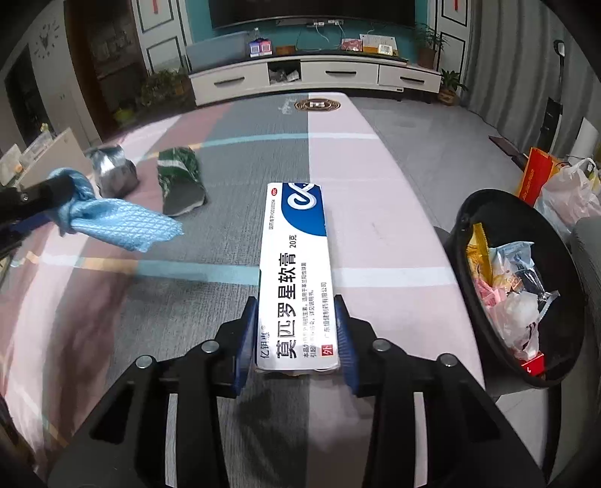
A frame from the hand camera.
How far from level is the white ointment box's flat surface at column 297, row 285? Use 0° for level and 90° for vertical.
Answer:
4 deg.
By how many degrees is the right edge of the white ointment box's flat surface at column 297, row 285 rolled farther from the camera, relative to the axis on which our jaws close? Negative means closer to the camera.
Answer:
0
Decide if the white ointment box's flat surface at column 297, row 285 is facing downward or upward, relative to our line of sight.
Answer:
Up.
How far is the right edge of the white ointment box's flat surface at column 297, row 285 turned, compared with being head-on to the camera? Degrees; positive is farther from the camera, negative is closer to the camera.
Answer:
0
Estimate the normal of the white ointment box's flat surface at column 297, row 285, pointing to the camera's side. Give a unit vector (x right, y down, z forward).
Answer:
(0.01, -0.59, -0.81)
